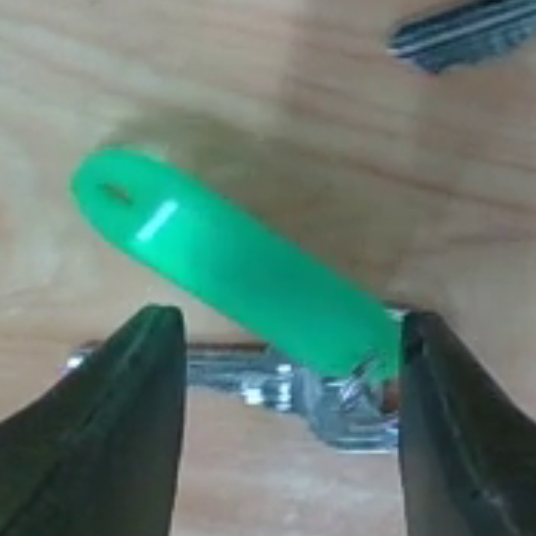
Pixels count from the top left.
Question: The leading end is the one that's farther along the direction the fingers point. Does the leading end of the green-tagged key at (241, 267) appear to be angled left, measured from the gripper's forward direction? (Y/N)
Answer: Y

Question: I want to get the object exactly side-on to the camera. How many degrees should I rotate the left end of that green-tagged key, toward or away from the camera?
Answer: Turn it away from the camera by 12 degrees.

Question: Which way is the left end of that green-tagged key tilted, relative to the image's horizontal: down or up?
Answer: Up.

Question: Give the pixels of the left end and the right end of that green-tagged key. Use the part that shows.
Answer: (81, 164) and (400, 367)

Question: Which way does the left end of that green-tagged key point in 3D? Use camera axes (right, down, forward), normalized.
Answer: [-0.82, -0.53, -0.22]

